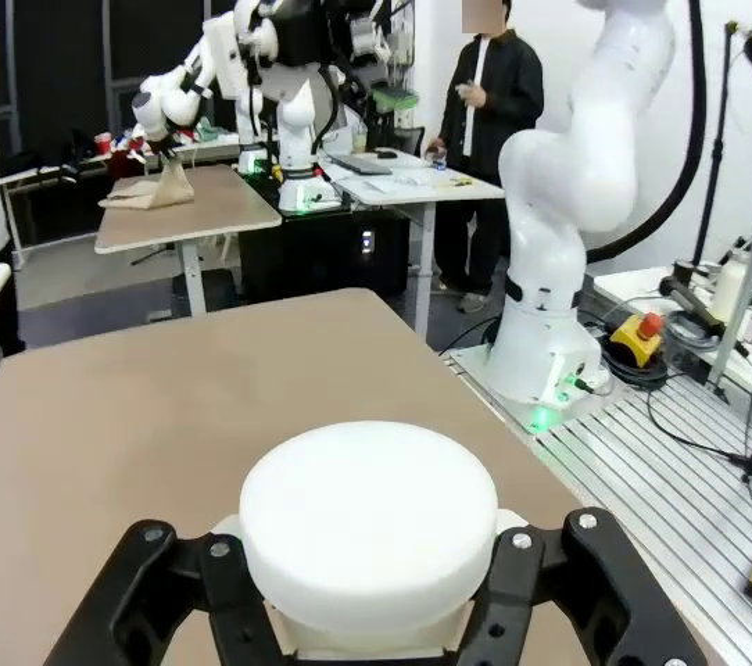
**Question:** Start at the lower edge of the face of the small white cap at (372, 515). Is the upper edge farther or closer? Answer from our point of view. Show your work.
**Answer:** Normal (right, down, forward): [-0.04, -0.88, -0.47]
Result: farther

